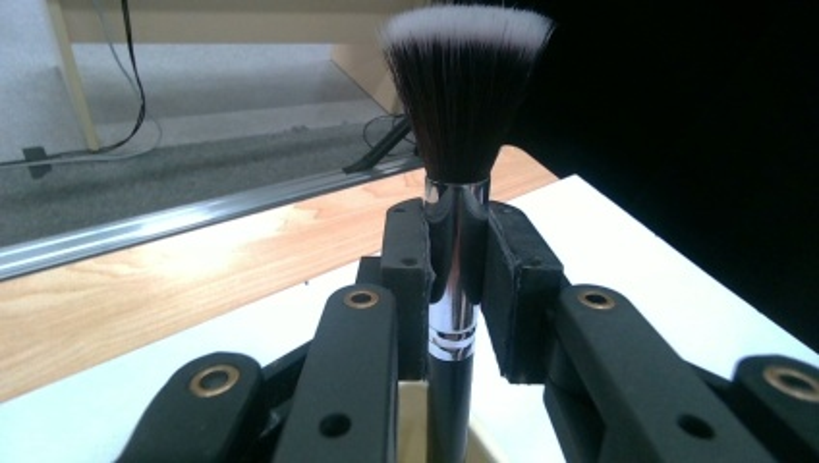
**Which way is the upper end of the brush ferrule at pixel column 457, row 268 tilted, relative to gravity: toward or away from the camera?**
Away from the camera

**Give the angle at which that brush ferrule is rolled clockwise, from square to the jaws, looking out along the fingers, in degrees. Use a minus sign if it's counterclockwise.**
1

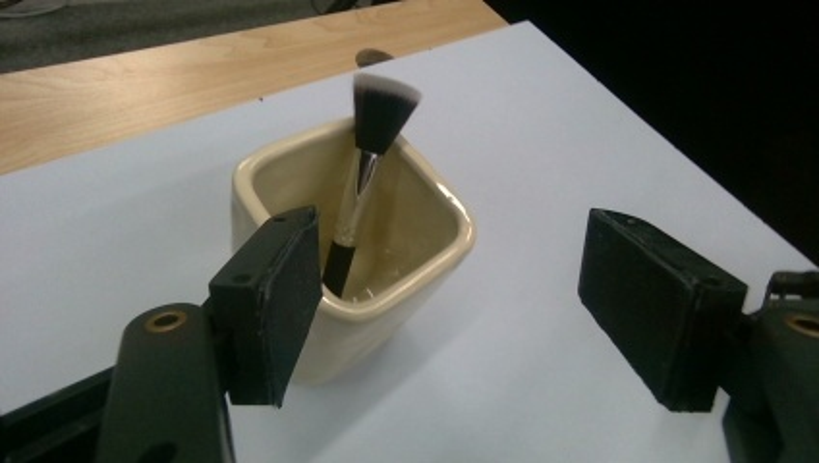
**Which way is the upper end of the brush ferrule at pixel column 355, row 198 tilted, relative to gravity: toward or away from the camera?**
Away from the camera

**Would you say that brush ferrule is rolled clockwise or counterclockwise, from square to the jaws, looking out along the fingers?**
Clockwise

